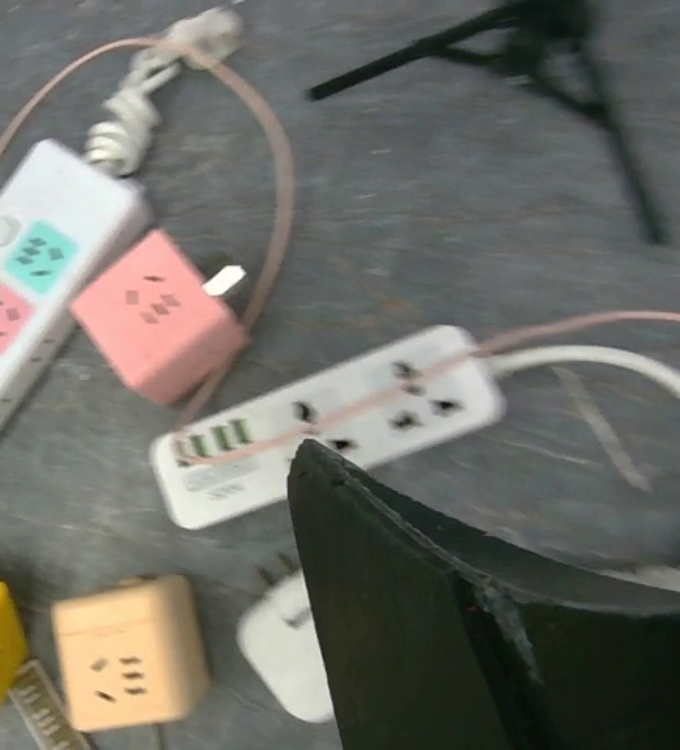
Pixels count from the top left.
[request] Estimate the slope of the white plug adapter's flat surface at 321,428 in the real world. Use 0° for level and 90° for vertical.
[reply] 2°
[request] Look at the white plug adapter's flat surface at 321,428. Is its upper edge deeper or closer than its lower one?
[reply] Deeper
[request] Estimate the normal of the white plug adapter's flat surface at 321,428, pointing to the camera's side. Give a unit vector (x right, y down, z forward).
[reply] (-0.01, -0.23, -0.97)
